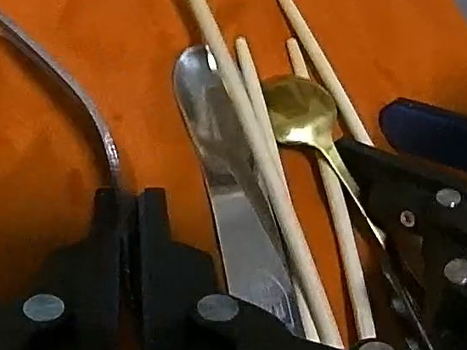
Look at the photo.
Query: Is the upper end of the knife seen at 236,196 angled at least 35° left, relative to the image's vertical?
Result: No.
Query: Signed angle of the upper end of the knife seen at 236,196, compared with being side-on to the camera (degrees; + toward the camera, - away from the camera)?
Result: -16
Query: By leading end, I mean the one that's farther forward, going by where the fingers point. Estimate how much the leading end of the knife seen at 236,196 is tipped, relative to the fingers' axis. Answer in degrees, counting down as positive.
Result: -42
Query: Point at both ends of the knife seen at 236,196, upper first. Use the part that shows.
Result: 185,49 and 281,343
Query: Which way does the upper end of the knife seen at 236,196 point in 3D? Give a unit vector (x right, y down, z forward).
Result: [-0.31, -0.91, 0.29]
